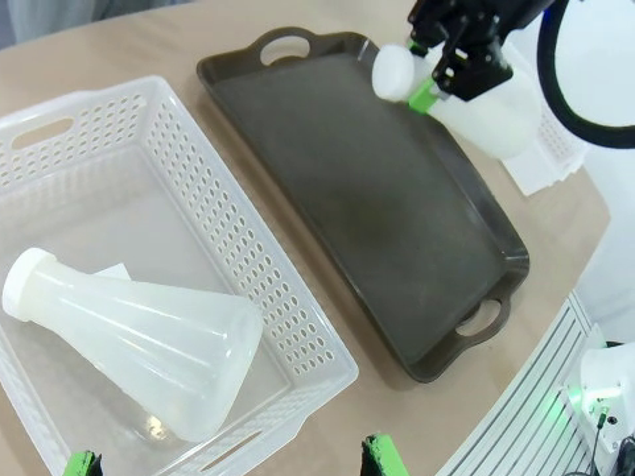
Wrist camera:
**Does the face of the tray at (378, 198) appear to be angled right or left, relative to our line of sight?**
Right

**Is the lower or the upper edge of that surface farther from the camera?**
The upper edge

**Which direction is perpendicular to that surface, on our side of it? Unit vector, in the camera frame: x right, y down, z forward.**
x=0.47, y=-0.42, z=-0.78

